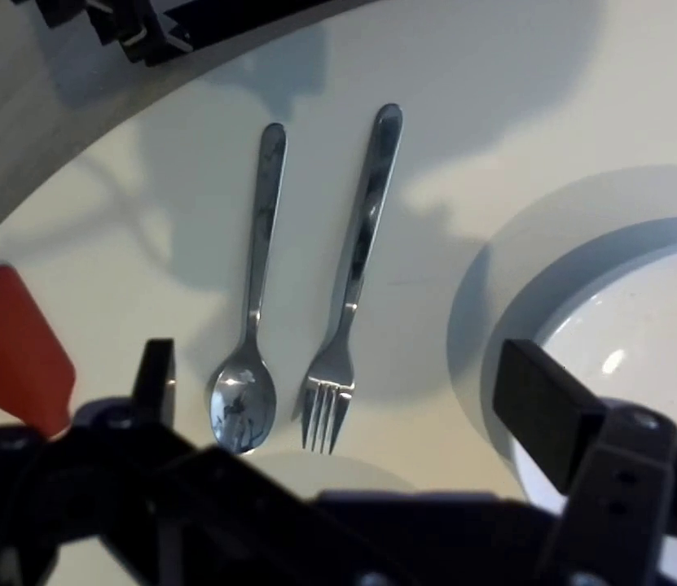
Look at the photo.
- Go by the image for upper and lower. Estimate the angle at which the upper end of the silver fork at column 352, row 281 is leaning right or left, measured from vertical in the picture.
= 13 degrees right
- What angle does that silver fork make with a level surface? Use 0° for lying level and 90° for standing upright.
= 1 degree
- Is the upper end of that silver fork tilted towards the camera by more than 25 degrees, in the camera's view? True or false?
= false
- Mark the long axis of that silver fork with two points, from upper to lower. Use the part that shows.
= column 394, row 104 and column 312, row 451
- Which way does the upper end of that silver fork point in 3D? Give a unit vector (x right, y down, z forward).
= (0.21, -0.93, -0.29)
